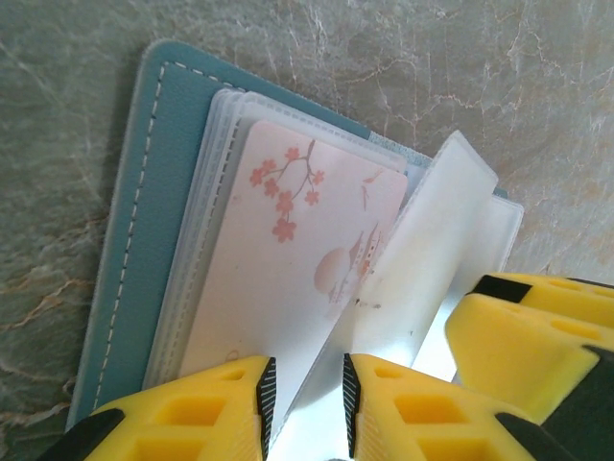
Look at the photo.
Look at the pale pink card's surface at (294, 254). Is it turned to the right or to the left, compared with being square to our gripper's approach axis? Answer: Right.
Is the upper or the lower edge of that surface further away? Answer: Lower.
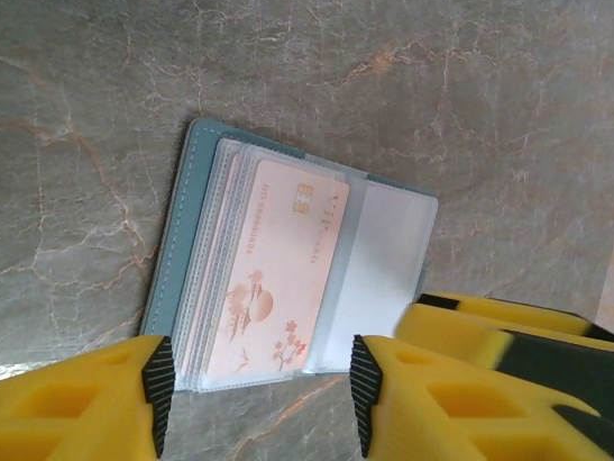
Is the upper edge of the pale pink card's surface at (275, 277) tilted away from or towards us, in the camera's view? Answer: Towards.
